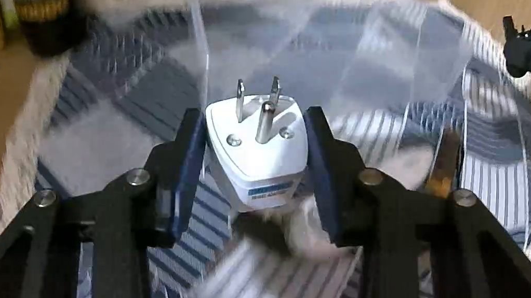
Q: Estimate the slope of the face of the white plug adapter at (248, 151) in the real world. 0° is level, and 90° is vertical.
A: 12°.
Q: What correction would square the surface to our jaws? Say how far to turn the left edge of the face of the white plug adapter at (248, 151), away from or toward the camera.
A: Turn it 1° away from the camera.
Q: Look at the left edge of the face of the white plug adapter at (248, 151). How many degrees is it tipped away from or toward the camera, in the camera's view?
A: 1° toward.
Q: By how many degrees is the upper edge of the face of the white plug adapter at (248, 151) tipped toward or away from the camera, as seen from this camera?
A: 26° away.
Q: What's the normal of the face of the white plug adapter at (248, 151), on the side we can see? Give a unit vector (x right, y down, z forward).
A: x=0.06, y=-0.44, z=-0.89
